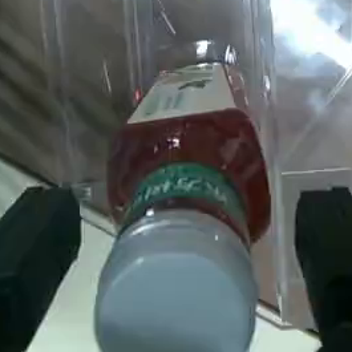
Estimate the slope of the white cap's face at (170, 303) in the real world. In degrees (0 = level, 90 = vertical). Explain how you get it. Normal (right, down, forward): [-0.09, 0.28, -0.95]
Up: [-0.07, 0.35, -0.93]
Result: 4 degrees
